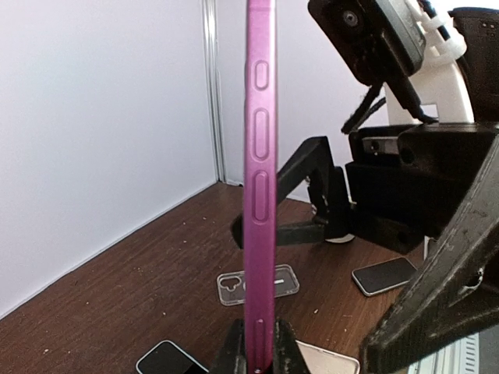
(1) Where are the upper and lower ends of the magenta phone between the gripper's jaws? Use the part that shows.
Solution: (260, 0) and (259, 373)
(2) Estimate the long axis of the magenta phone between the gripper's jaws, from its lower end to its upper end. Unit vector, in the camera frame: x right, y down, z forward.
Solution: [0.00, -1.00, -0.08]
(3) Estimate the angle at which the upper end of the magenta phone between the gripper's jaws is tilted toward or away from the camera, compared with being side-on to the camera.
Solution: Toward by 8 degrees.
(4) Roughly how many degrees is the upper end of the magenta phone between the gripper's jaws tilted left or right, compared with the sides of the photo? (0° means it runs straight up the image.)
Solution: 0 degrees.
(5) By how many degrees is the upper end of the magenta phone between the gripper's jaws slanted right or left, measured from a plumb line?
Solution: Right by 3 degrees.
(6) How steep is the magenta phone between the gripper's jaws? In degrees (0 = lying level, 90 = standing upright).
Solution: 69 degrees.
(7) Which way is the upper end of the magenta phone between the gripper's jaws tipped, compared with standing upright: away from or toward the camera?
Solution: Away.
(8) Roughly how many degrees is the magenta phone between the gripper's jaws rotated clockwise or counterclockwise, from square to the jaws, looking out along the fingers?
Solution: 0 degrees.
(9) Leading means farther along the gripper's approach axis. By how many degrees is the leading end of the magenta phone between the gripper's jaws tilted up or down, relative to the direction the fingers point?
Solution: Up by 72 degrees.
